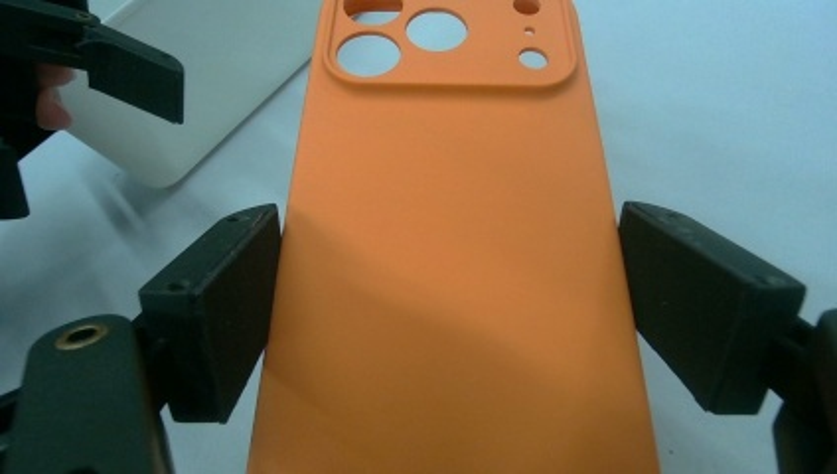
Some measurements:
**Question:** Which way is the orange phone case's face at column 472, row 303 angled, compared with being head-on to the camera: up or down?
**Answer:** Up.

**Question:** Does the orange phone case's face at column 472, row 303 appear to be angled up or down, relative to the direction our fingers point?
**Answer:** Up.

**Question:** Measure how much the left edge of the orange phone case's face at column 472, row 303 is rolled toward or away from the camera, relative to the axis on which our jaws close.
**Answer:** Away from the camera by 3°.

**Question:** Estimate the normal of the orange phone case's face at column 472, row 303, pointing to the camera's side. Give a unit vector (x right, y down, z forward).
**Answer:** [-0.05, -0.32, -0.95]

